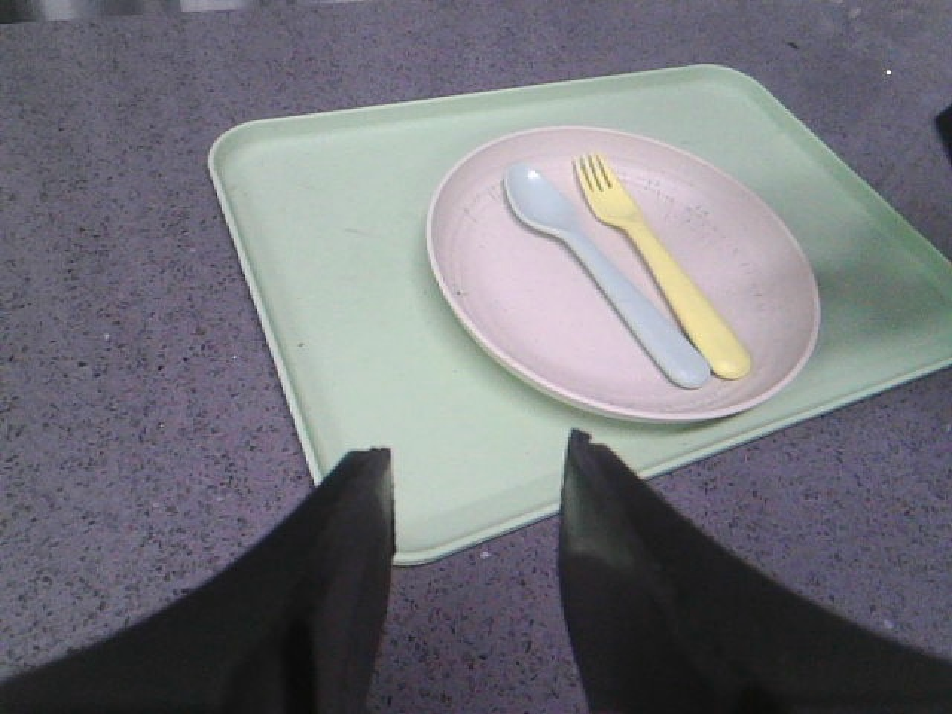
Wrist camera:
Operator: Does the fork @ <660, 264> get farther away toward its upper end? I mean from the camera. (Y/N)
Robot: Y
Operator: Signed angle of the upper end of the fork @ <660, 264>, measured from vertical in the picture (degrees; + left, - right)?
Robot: 37
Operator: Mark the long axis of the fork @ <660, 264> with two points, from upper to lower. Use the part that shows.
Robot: <580, 156> and <744, 375>
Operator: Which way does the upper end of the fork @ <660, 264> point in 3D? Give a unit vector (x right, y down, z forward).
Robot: (-0.37, -0.76, 0.53)
